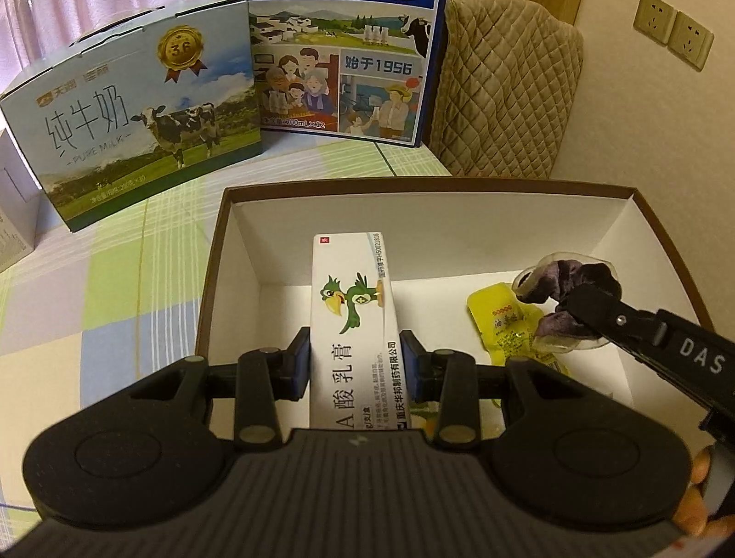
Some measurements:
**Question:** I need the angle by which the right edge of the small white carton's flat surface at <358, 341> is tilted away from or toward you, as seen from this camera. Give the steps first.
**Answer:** Normal (right, down, forward): x=0.02, y=-0.58, z=-0.81
Result: 0°.

